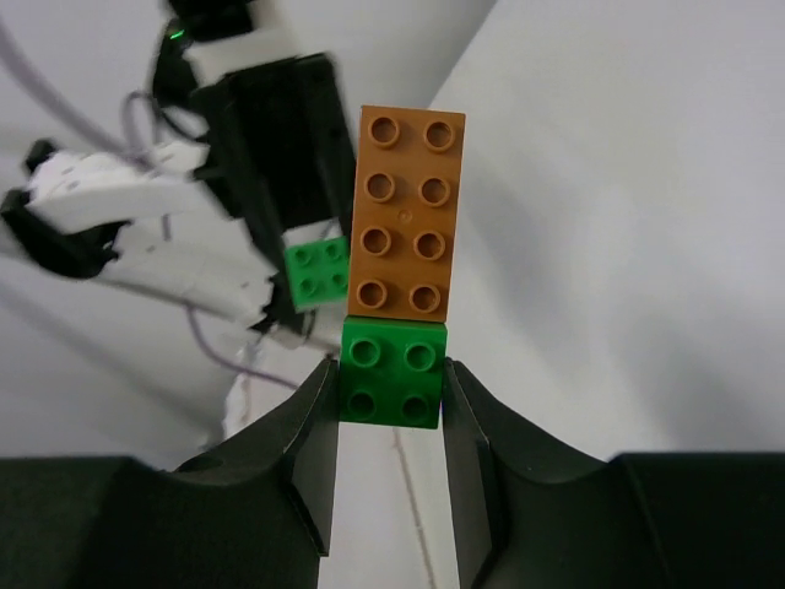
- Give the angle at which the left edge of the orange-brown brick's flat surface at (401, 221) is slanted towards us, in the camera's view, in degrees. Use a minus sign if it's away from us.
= 2
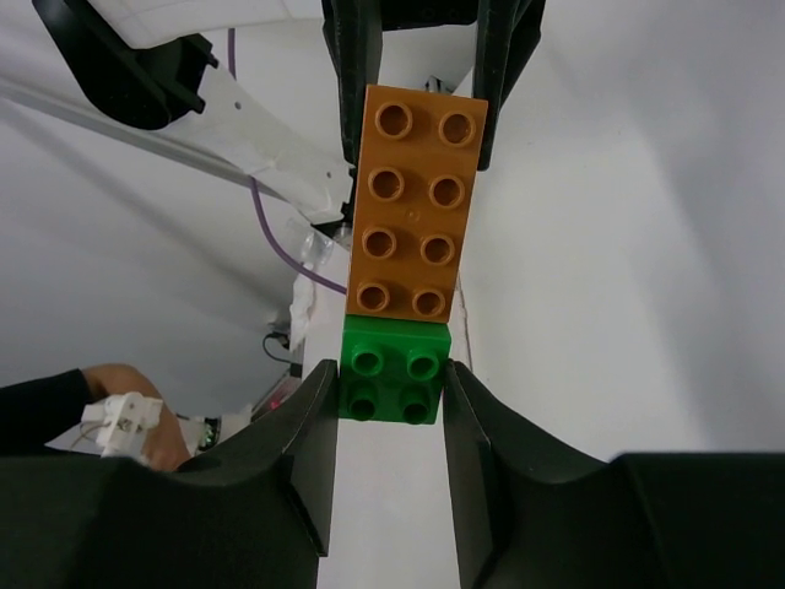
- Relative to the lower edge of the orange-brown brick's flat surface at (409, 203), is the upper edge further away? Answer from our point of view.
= No
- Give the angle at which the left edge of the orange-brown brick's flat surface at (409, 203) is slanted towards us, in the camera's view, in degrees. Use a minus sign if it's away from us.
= -2
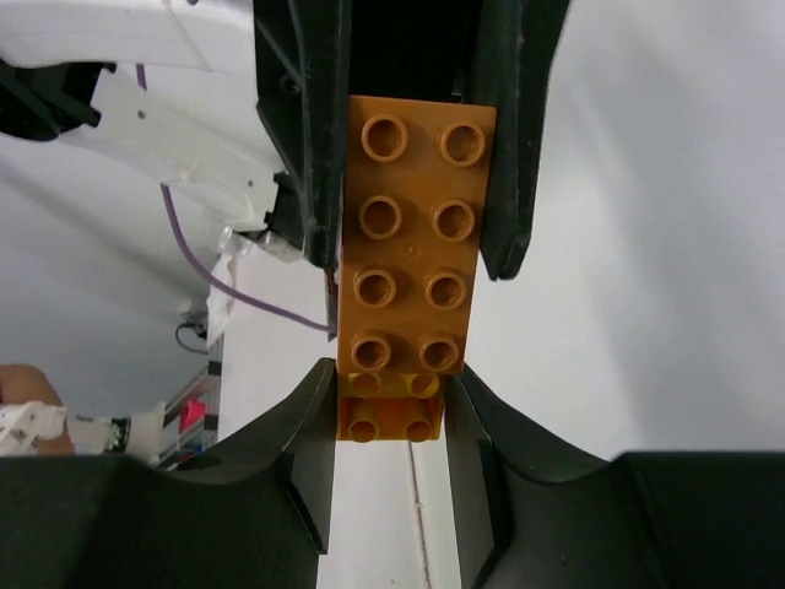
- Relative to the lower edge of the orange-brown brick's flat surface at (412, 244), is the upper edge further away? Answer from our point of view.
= No
